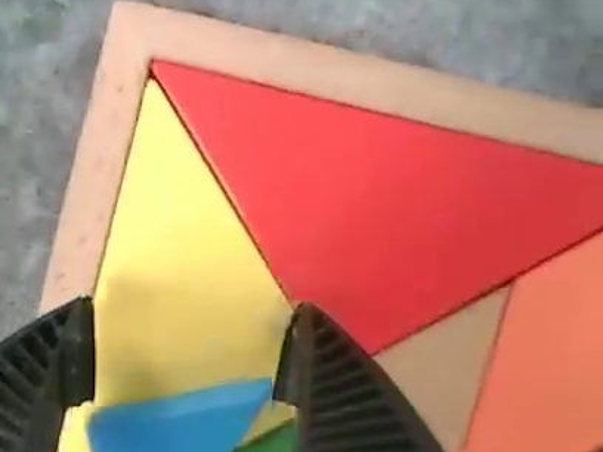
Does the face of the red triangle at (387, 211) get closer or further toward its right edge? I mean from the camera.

further

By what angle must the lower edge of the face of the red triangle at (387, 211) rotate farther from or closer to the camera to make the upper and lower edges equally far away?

turn it 1 degree closer to the camera

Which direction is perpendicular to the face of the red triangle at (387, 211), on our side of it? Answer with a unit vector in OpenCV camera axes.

x=0.17, y=0.03, z=-0.99

